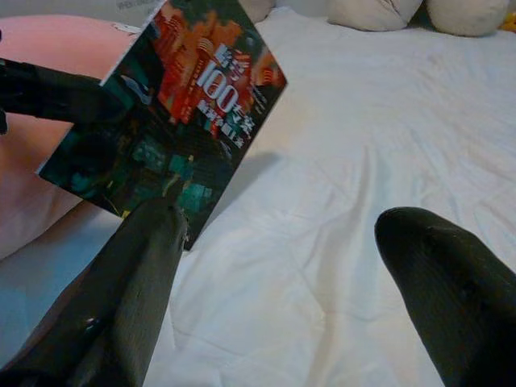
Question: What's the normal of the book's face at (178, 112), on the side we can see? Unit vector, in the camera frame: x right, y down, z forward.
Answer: [0.67, 0.29, -0.68]

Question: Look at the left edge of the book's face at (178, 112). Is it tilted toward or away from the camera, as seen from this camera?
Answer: Toward.

